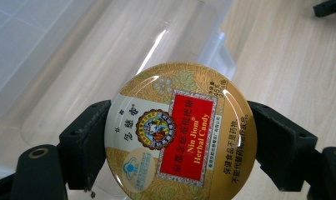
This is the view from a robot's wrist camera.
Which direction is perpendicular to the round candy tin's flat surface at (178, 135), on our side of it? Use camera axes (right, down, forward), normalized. [-0.01, -0.08, -1.00]
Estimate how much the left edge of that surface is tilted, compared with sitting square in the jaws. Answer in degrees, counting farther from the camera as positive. 3
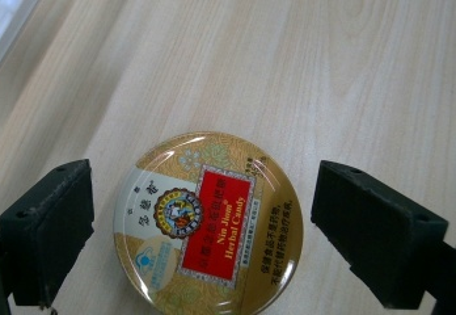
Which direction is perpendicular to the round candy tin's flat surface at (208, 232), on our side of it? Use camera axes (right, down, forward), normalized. [0.19, -0.25, -0.95]
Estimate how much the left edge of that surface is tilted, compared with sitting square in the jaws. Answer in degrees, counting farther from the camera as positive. -2
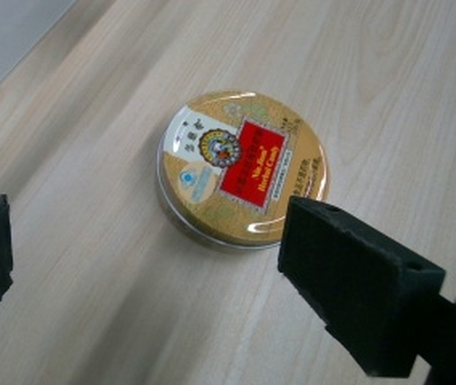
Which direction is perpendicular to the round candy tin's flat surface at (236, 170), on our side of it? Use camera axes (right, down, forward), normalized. [0.34, -0.37, -0.87]
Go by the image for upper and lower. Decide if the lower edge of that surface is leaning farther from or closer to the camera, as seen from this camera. Closer
